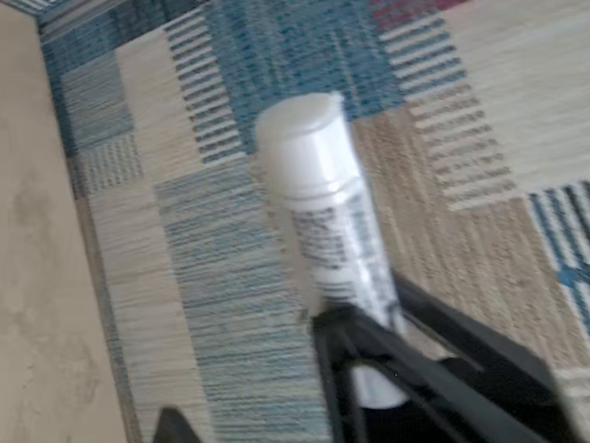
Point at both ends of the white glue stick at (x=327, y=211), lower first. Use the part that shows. (x=373, y=336) and (x=285, y=99)
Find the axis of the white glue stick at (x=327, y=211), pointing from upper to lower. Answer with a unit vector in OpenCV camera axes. x=0.29, y=0.82, z=0.49
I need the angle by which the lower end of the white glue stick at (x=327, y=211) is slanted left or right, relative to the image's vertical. 20° right
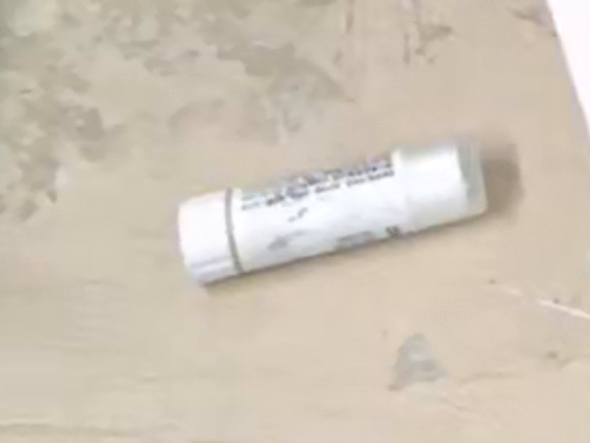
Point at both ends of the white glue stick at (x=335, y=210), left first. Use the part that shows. (x=180, y=248) and (x=482, y=174)
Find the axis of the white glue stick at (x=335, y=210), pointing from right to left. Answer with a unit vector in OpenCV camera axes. x=-0.98, y=0.19, z=0.11
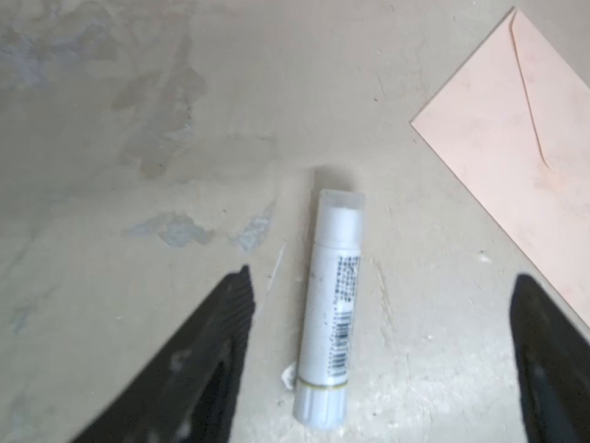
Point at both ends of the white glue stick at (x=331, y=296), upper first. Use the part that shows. (x=341, y=190) and (x=317, y=428)
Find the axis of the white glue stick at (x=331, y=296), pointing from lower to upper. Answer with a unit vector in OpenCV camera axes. x=0.09, y=-0.98, z=-0.14
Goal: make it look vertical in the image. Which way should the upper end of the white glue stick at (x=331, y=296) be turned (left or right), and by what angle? turn it 6° left
